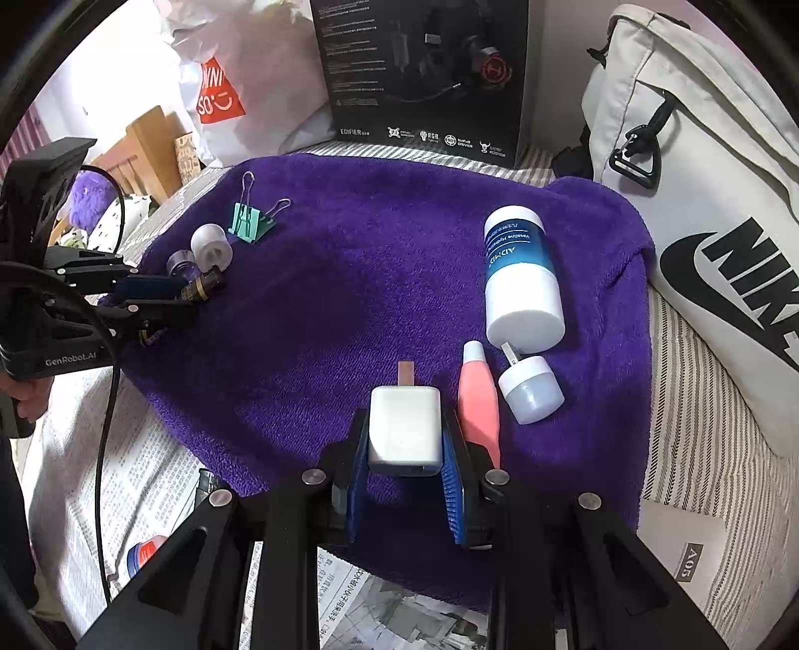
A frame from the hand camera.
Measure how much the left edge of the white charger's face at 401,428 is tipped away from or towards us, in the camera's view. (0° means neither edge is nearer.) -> 6° away
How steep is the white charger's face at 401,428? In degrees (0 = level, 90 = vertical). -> 3°
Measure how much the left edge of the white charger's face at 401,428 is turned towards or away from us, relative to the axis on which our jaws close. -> 5° away
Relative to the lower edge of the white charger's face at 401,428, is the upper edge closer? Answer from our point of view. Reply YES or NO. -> NO
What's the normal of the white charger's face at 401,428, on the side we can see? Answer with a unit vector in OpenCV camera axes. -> (-0.11, -0.60, -0.79)
